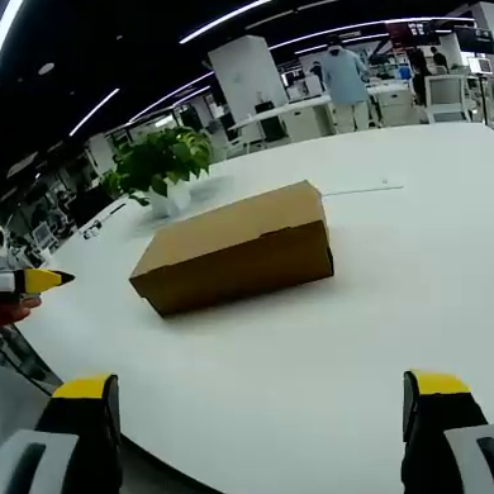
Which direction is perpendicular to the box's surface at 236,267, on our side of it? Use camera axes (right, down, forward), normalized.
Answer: x=-0.06, y=0.57, z=-0.82
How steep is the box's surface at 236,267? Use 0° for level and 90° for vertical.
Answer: 88°
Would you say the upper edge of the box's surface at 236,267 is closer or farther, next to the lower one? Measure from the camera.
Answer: Closer
